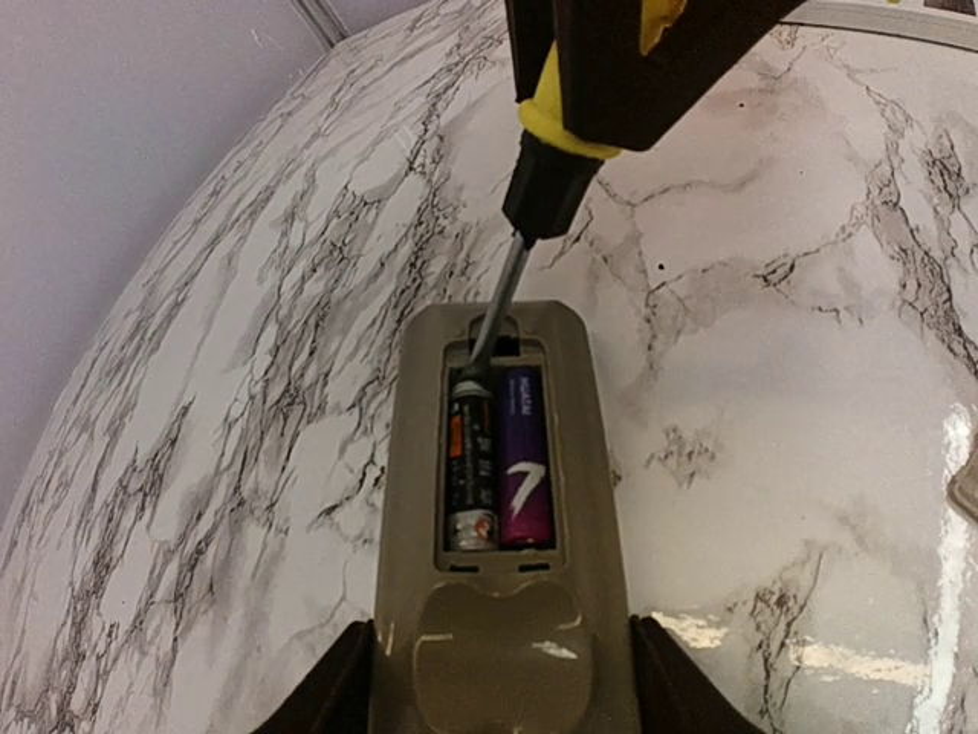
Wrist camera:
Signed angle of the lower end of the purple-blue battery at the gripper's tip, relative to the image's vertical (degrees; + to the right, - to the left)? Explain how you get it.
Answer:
Ends: lower [527, 549]; upper [518, 367]
Result: 3
